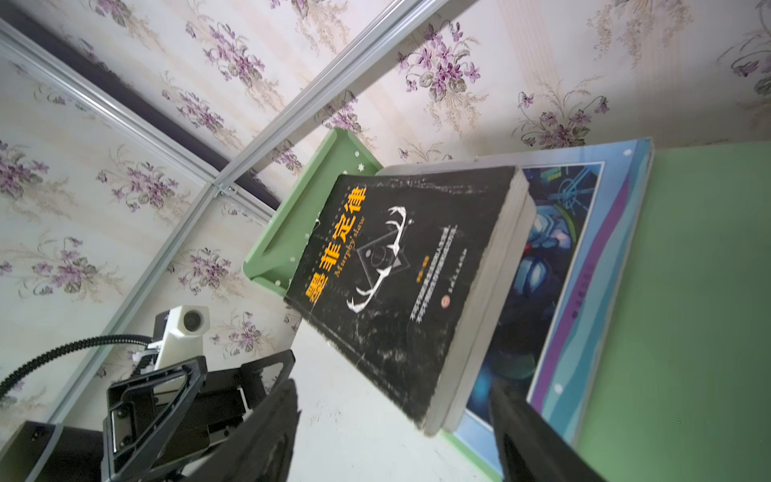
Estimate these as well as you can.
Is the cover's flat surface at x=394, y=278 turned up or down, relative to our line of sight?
up
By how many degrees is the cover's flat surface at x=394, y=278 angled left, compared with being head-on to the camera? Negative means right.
44
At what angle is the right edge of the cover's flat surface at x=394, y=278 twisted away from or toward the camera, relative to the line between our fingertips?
42° toward
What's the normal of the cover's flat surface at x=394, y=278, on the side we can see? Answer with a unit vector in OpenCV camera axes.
x=-0.67, y=-0.43, z=-0.60
